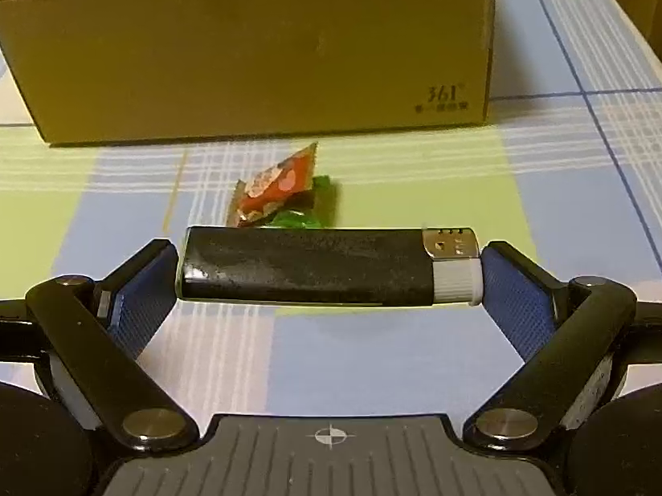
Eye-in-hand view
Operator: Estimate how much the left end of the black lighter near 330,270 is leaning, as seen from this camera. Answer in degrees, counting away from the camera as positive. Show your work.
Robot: Ends: left 178,268; right 482,265
Axis, right to left (right, down, forward): x=-1.00, y=0.01, z=0.00
Result: 0
